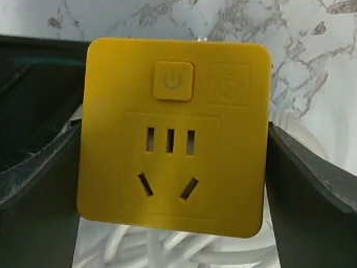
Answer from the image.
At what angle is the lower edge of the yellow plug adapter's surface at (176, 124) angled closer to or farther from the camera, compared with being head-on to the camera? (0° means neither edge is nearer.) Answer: farther by 3 deg
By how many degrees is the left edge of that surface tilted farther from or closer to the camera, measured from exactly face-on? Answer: farther by 5 deg
